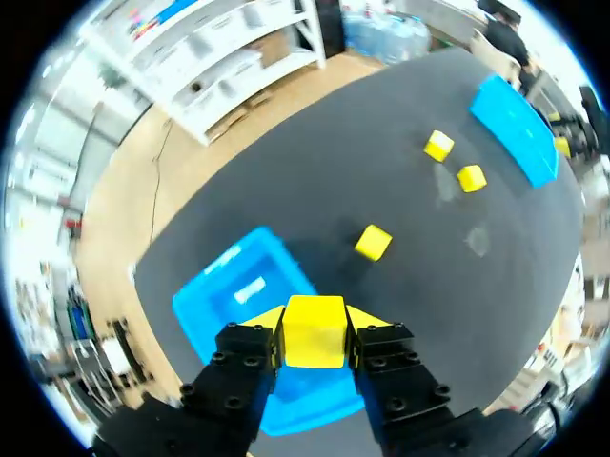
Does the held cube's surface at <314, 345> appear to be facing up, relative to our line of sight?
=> no
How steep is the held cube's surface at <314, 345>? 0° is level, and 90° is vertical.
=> 18 degrees
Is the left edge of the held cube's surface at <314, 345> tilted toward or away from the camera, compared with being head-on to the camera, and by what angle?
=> away by 7 degrees
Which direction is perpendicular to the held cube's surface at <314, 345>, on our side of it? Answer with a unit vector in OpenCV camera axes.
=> (-0.14, 0.11, -0.98)
